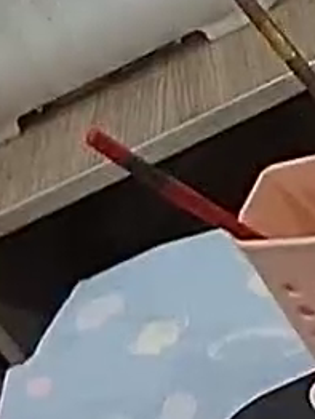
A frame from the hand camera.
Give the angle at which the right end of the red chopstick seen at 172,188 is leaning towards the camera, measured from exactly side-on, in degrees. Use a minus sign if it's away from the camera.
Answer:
-24
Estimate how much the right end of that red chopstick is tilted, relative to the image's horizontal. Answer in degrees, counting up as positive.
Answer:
-32
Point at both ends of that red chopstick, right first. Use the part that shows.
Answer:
260,242 and 85,132
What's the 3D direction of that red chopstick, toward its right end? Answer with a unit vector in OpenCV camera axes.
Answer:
x=0.79, y=0.47, z=0.39
